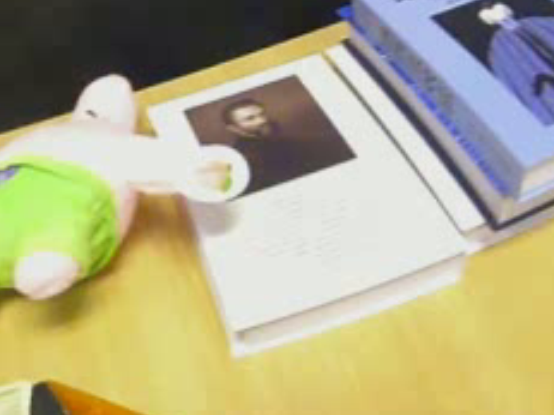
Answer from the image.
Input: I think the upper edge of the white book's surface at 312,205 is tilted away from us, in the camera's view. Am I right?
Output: Yes
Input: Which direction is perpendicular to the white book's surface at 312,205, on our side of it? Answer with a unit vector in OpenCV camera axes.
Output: [-0.07, -0.67, -0.74]
